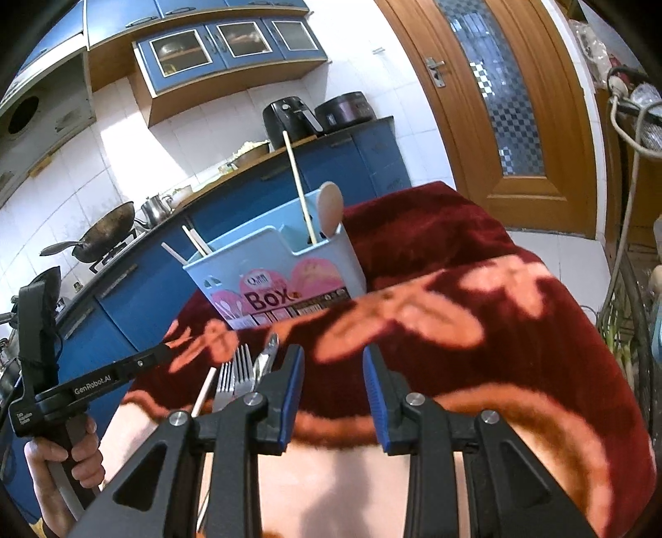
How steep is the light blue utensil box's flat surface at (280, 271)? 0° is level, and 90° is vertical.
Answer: 88°
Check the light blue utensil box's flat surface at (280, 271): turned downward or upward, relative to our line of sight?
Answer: down
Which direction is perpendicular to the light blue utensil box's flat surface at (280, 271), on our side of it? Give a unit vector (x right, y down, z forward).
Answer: (-0.05, 0.53, -0.84)
